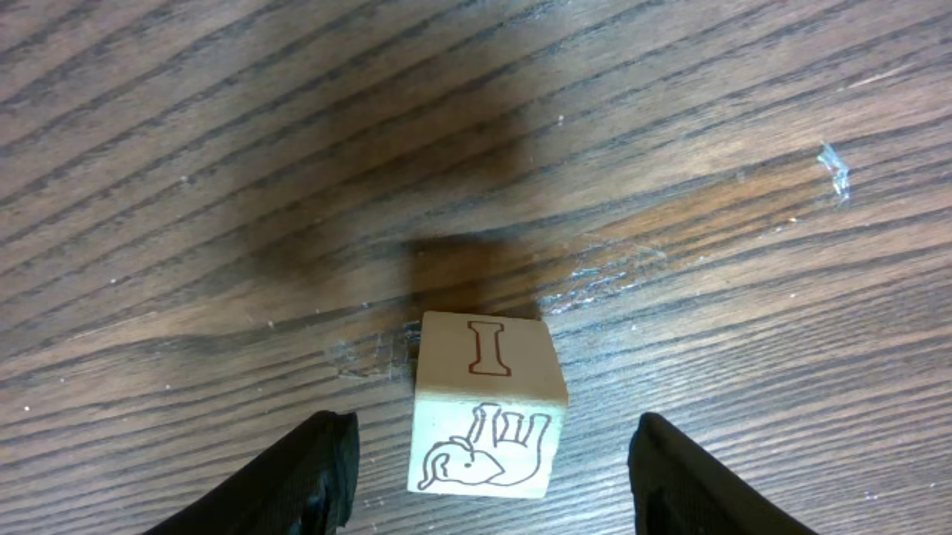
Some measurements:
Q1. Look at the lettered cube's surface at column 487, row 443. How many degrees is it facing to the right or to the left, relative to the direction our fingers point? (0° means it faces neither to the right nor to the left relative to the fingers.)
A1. Right by 1°

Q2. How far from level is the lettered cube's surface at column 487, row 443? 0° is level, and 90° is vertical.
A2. 3°

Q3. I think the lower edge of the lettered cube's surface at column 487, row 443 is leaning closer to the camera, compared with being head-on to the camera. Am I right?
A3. No

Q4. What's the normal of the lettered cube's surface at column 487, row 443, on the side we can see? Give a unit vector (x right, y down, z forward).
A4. x=0.01, y=0.35, z=-0.94

